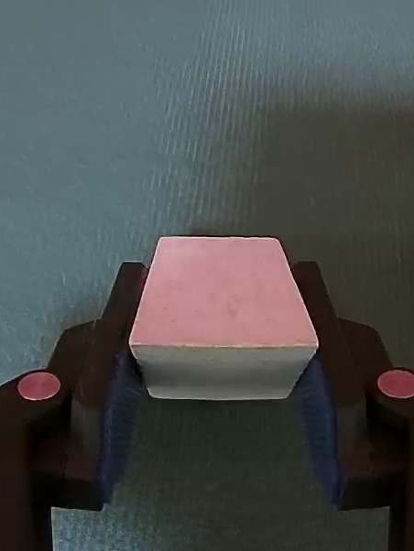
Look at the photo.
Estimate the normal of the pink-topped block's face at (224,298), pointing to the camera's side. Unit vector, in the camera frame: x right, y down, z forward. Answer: [-0.01, -0.85, -0.52]
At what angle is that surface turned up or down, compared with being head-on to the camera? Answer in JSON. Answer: {"direction": "up", "degrees": 56}
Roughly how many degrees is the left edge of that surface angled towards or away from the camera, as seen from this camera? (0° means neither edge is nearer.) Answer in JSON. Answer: {"direction": "none", "degrees": 0}
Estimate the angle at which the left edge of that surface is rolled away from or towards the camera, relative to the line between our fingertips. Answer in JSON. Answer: {"direction": "none", "degrees": 0}
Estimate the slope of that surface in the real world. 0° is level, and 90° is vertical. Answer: 30°.
